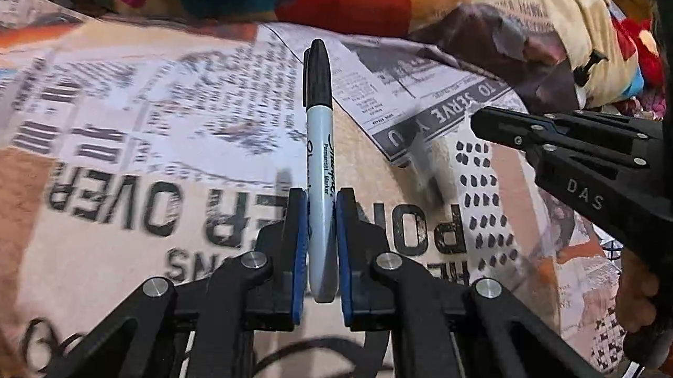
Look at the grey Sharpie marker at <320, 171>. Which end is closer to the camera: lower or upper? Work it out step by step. Ends: upper <316, 39>; lower <325, 303>
Axis, lower to upper (right, down, forward): x=-0.05, y=-0.93, z=0.38
Result: Lower.
